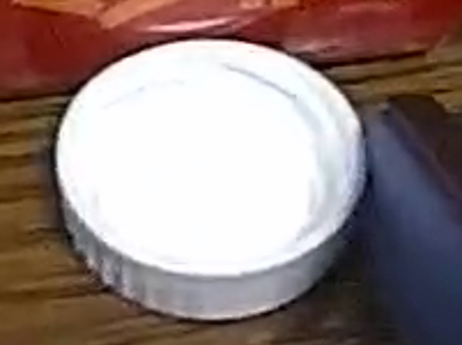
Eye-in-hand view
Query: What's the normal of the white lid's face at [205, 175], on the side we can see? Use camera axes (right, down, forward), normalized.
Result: (-0.01, -0.58, -0.81)
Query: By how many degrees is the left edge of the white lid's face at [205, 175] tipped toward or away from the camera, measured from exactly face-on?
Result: away from the camera by 1°
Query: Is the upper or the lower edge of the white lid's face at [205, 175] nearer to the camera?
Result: the lower edge
